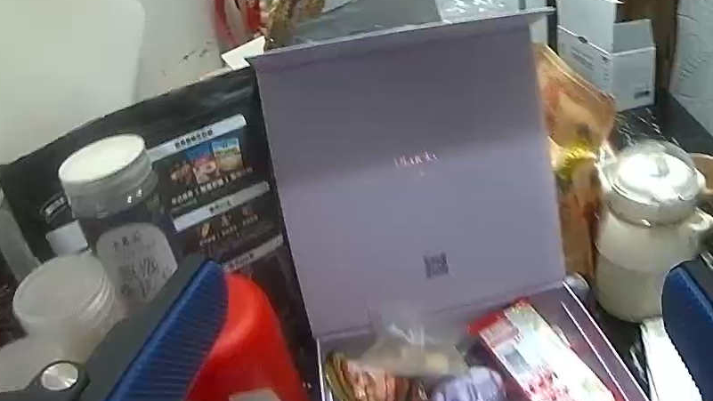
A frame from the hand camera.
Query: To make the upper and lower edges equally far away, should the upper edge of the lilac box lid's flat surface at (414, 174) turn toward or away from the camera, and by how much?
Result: Turn it 8° away from the camera
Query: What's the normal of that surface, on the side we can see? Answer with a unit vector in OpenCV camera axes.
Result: [0.04, 0.19, -0.98]
